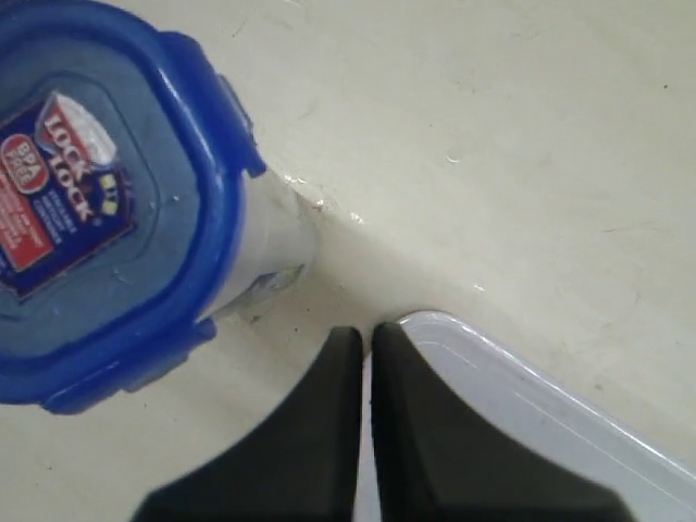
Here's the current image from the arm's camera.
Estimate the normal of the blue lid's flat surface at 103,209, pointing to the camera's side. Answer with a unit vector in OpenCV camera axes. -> [-0.07, -0.01, -1.00]
